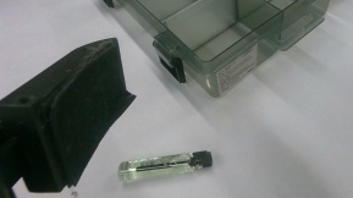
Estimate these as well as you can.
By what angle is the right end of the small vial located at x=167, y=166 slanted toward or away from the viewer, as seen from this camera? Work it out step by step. Ends: right x=211, y=158; left x=119, y=174
Axis, left to right (right, down, forward): [0.95, -0.15, -0.27]
Result: Toward the viewer by 19 degrees
